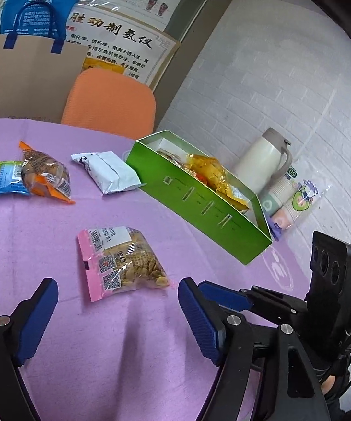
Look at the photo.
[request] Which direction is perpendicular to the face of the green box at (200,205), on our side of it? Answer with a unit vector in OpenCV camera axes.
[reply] (-0.22, 0.46, -0.86)
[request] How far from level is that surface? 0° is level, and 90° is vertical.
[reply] 89 deg
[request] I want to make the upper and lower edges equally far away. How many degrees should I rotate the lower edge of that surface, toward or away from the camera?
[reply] Turn it 26 deg toward the camera
